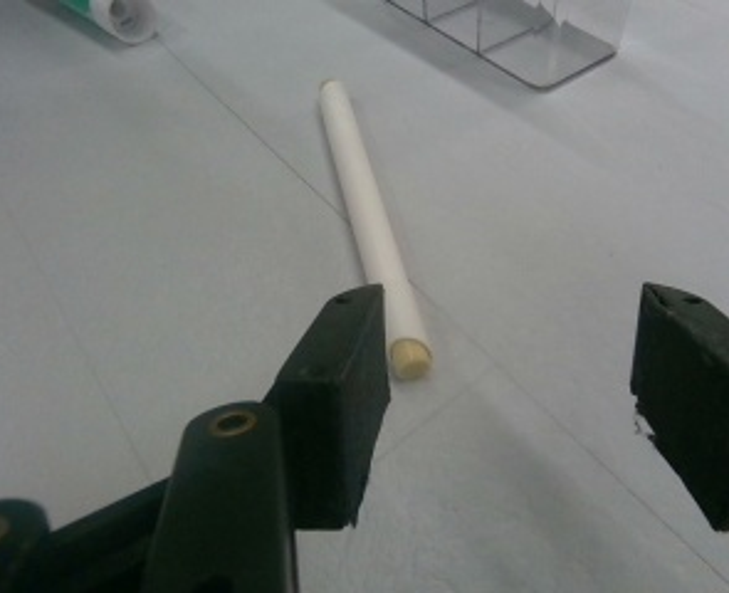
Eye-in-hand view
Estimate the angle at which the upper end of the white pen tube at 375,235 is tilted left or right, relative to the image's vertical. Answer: 19° left
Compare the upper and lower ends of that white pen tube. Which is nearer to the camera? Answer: Lower
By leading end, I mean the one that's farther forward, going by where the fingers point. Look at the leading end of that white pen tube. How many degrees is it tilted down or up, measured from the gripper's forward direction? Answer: 33° up
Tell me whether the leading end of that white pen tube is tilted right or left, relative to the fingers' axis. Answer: Left
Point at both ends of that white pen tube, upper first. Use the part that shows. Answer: 324,82 and 422,375
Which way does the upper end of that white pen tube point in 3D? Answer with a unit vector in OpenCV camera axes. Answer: [-0.21, -0.74, 0.64]
